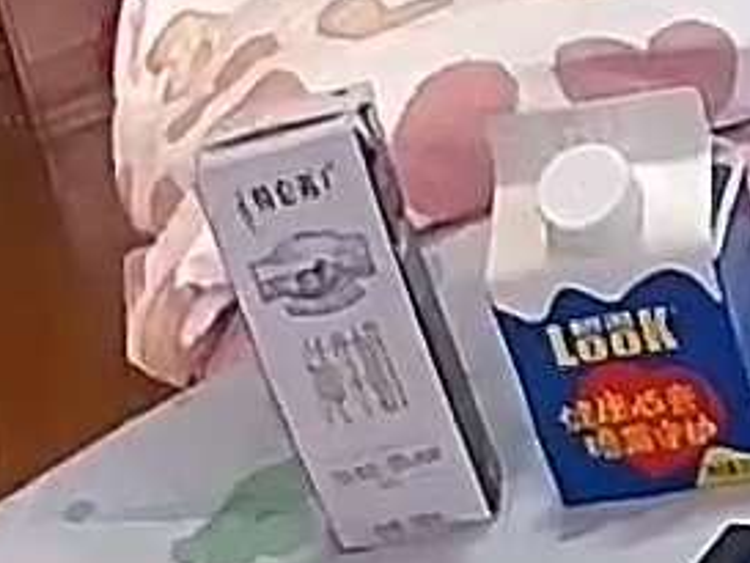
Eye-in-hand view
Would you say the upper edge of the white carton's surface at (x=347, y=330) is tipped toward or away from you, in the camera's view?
toward
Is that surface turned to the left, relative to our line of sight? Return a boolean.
true
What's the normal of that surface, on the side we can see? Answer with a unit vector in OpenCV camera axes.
x=-0.13, y=0.42, z=-0.90
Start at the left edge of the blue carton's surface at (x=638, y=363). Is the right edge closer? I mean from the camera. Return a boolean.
true
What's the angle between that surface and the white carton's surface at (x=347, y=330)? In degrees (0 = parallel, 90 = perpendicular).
9°
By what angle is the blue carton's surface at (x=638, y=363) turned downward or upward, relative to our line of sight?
down by 28°
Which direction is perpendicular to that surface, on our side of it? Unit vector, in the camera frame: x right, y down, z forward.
x=-0.28, y=0.42, z=-0.86
